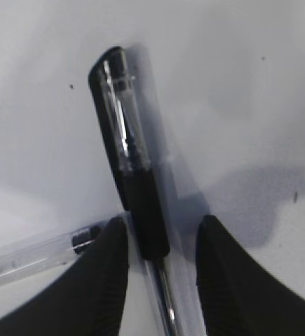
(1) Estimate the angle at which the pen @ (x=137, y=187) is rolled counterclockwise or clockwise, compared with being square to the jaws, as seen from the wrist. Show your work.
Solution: Ends: upper (x=101, y=50); lower (x=175, y=335)
Axis, lower to upper (right, down, forward): x=-0.22, y=-0.93, z=-0.30
Fingers: x=0.00, y=-0.45, z=0.89
Result: 13° counterclockwise
